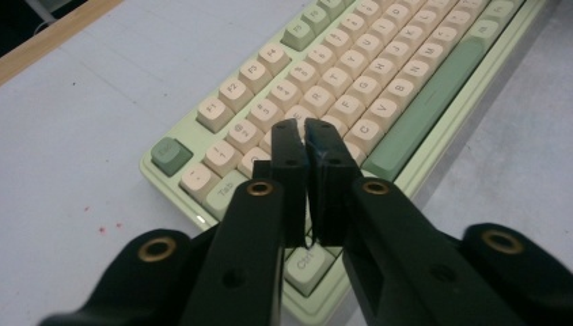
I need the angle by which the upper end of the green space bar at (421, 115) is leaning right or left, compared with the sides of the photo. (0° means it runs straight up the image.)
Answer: 37 degrees right
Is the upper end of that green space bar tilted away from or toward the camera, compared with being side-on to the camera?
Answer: Away from the camera
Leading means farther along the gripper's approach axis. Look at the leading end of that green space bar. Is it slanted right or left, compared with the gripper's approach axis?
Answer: Right
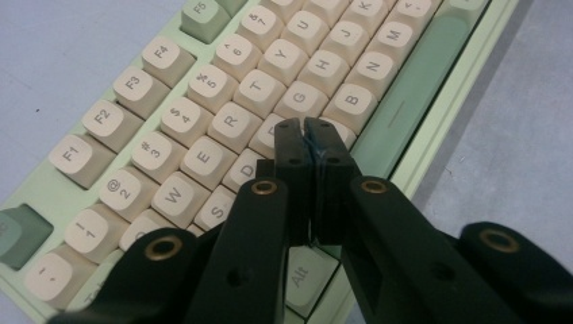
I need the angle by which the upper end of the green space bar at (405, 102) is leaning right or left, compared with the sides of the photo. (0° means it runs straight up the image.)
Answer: 31 degrees right
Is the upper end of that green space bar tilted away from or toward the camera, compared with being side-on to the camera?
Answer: Away from the camera
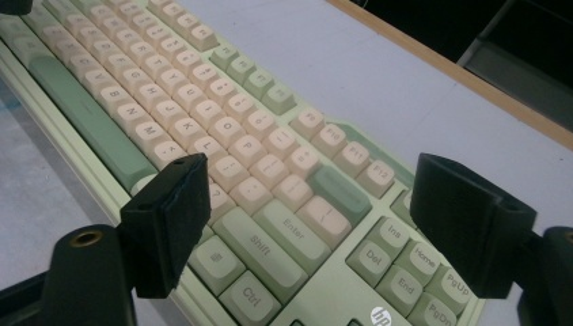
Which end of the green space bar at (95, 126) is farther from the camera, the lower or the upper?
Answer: The upper end
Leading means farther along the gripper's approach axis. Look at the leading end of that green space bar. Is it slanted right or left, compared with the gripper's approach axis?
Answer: Left
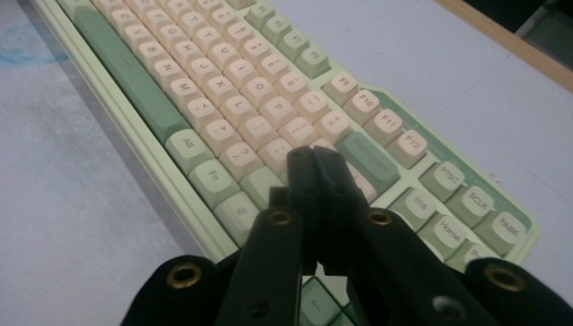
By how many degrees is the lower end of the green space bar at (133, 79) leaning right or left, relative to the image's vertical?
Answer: 36 degrees right
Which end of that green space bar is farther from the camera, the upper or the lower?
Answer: The upper end
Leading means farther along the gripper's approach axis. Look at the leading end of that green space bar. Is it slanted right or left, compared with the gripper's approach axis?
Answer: Left
